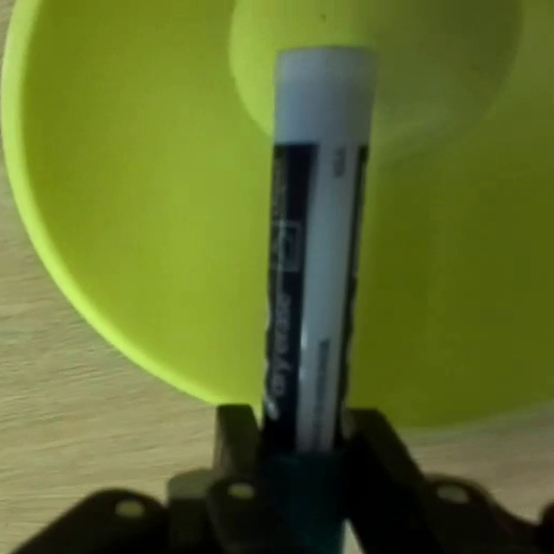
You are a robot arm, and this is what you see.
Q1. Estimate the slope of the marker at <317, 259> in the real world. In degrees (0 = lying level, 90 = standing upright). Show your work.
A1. Ends: upper <335, 47>; lower <300, 454>
Axis, lower to upper (right, down, forward): (0.06, -0.99, -0.15)
Up: (-0.04, 0.61, -0.79)
Result: 29°

